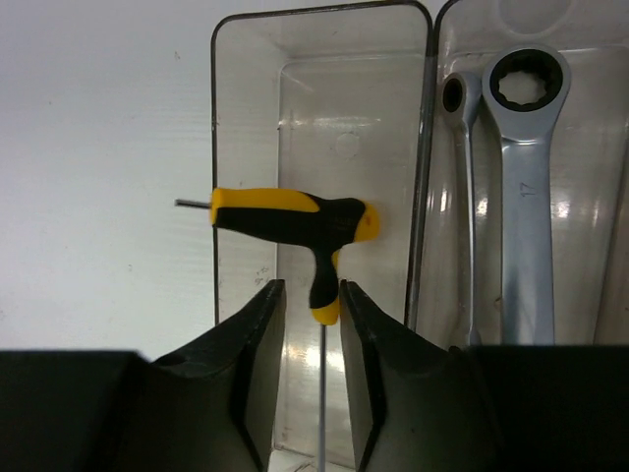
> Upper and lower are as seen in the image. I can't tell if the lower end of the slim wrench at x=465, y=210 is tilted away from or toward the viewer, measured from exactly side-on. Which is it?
away
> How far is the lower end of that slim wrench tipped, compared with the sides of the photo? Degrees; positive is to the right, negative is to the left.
2
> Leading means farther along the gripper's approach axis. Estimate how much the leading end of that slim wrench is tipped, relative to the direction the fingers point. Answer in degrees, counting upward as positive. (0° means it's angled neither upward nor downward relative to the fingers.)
53
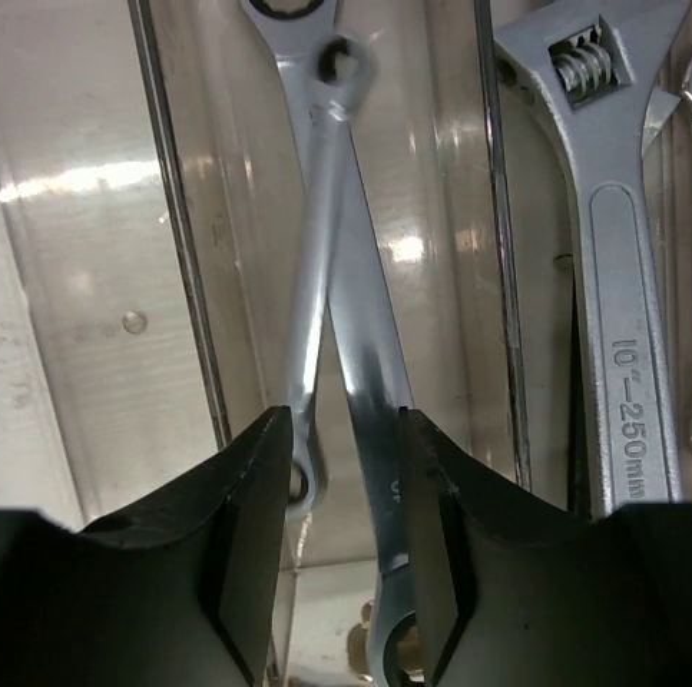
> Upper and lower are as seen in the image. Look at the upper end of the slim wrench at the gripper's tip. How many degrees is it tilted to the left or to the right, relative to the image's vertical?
5 deg right
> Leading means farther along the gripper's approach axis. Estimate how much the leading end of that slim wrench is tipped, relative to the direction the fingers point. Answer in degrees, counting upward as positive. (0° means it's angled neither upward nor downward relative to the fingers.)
41
